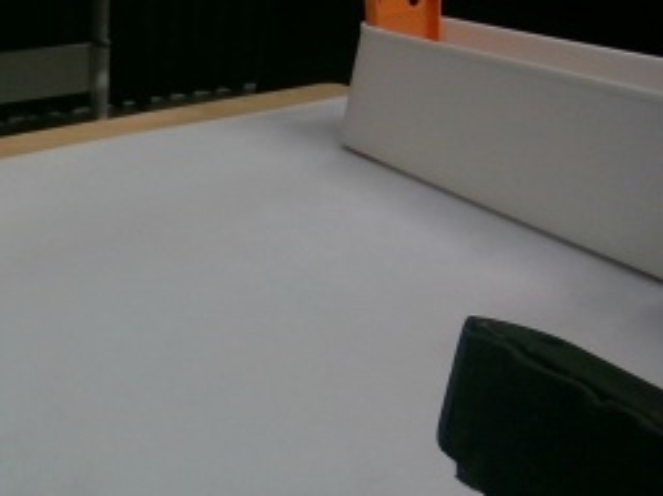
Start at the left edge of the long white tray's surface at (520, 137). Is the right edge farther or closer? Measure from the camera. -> closer
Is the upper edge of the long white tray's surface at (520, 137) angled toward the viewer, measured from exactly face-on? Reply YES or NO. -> YES
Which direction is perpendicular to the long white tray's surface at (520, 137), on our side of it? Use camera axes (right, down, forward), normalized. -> [-0.65, 0.28, -0.71]
